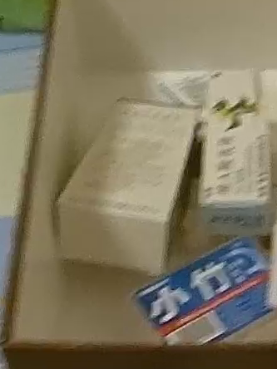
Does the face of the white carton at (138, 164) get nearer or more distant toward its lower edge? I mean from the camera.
Nearer
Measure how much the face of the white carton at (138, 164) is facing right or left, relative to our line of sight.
1 deg right
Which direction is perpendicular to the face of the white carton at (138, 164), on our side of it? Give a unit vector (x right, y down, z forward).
[0.01, -0.86, -0.50]
